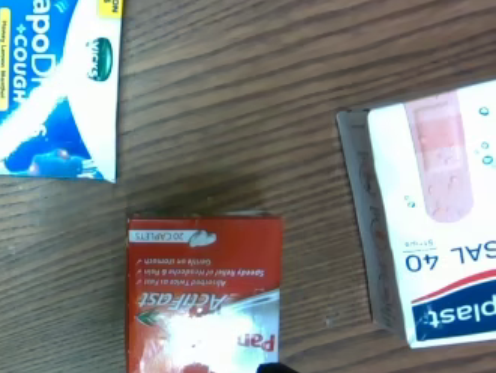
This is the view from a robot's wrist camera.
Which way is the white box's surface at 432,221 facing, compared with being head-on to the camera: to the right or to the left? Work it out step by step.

Normal (right, down, forward): (0.19, 0.08, -0.98)
Result: To the right

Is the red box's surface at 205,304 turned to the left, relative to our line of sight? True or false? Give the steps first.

Normal (right, down, forward): (0.27, 0.07, -0.96)
Result: False

